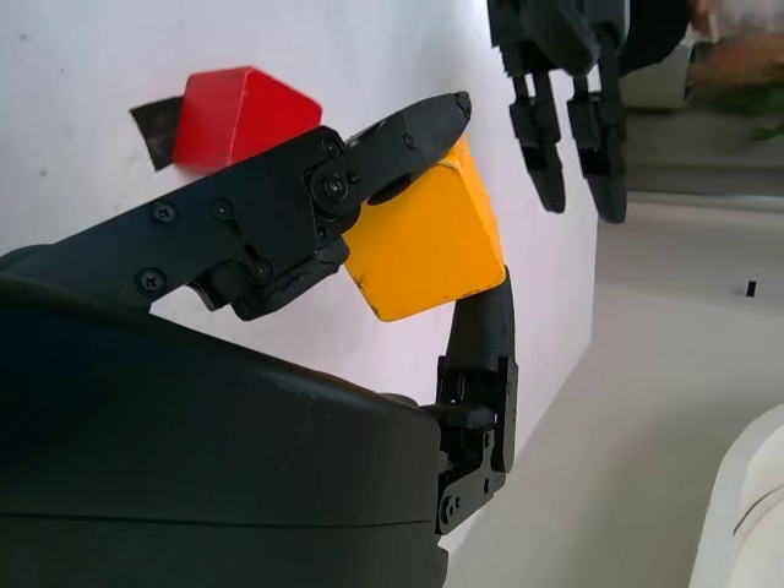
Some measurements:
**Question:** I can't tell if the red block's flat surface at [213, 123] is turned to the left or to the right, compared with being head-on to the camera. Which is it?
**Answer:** left

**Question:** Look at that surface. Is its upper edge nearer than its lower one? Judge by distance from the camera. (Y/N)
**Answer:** N

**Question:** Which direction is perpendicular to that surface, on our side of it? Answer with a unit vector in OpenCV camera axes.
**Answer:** x=-0.61, y=-0.09, z=-0.79

